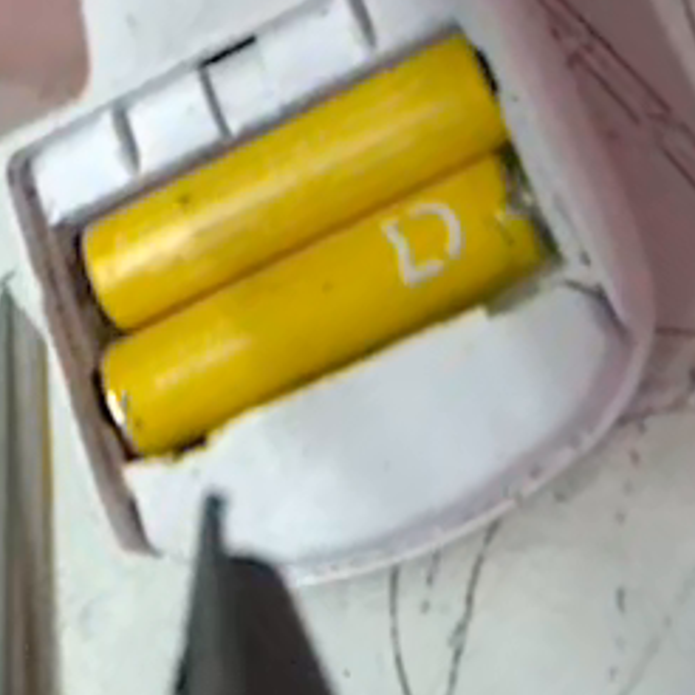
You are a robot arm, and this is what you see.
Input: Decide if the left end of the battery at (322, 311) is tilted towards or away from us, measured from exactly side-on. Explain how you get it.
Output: Ends: left (114, 414); right (529, 208)
Axis, right to left (right, down, forward): (-0.89, 0.41, 0.20)
Result: Away.
